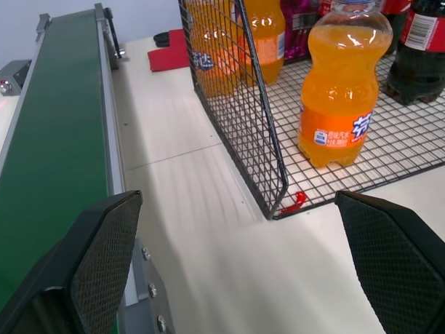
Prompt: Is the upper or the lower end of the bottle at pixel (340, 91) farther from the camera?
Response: The lower end

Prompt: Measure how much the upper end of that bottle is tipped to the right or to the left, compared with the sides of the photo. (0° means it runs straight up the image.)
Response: 10 degrees to the right

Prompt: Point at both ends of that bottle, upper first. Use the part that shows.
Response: (355, 1) and (327, 168)

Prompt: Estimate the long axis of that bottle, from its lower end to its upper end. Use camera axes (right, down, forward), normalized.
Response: (-0.08, -0.81, -0.58)

